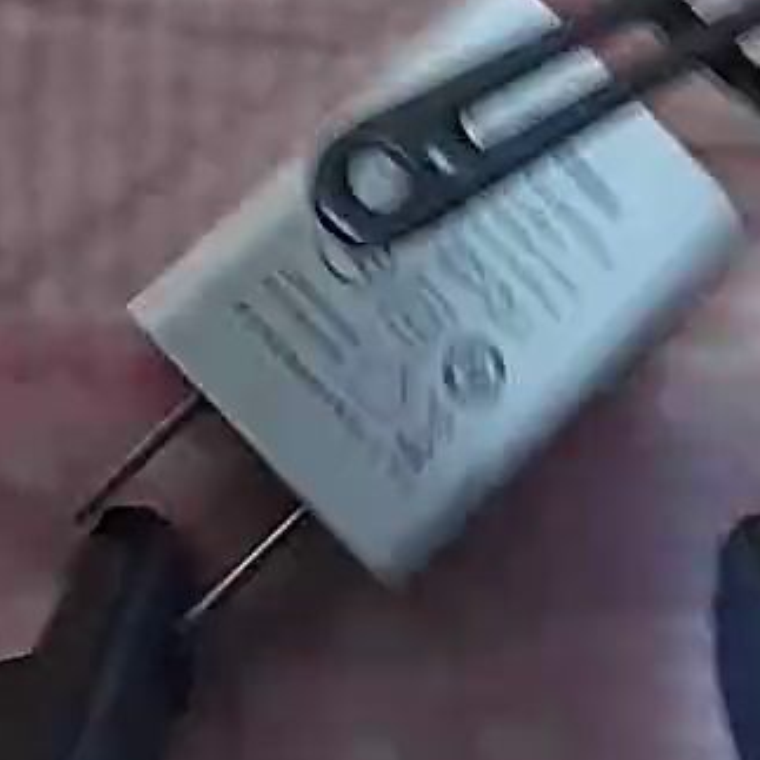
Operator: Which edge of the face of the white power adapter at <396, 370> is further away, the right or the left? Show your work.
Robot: Normal (right, down, forward): x=0.16, y=0.06, z=-0.98
Result: right
